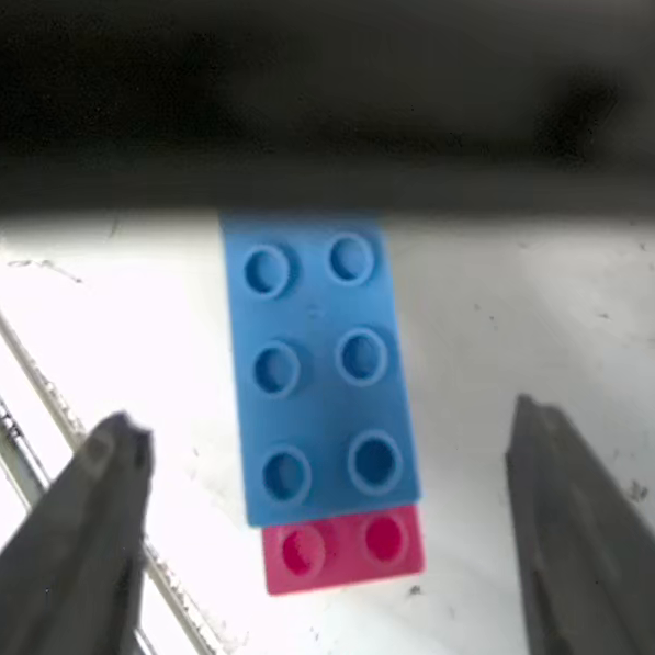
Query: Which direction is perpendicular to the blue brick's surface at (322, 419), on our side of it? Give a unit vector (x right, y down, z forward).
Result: (0.02, 0.16, -0.99)
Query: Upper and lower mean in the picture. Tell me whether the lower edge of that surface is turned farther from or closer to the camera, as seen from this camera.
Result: Farther from the camera
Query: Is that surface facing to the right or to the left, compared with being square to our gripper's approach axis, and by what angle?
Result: To the right by 2°
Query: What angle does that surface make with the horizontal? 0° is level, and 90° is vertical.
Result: 6°
